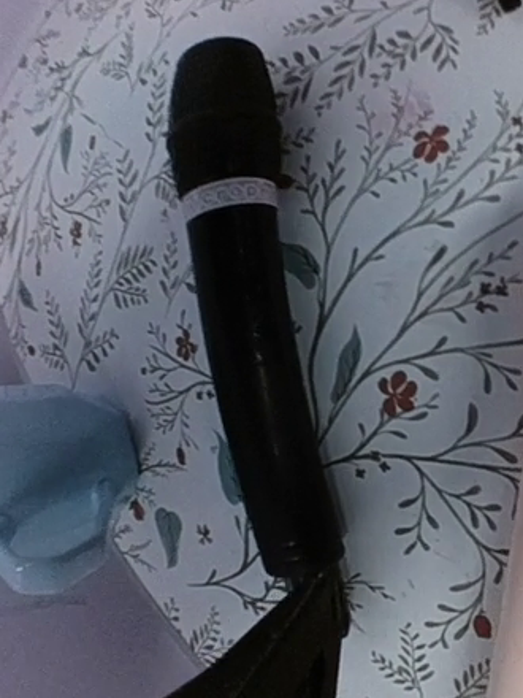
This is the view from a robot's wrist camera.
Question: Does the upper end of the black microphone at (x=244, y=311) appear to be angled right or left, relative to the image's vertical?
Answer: left

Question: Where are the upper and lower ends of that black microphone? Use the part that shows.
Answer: (x=220, y=38) and (x=308, y=577)

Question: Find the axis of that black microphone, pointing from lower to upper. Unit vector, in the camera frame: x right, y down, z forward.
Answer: [-0.19, -0.98, -0.02]

